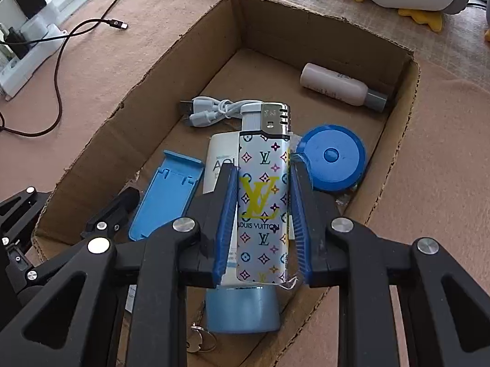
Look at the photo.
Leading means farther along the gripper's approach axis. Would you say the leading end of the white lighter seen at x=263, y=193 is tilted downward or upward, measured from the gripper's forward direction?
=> Up
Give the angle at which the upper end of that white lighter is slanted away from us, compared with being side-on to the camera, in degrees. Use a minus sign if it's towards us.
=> -6
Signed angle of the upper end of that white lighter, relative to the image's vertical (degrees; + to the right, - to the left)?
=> 2
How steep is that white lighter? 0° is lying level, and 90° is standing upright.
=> 19°
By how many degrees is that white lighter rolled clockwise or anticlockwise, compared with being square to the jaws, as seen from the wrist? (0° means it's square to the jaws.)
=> 2° clockwise
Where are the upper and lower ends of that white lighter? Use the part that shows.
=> x=265, y=102 and x=260, y=283
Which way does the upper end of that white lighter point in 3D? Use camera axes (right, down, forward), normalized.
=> [0.03, -1.00, -0.06]
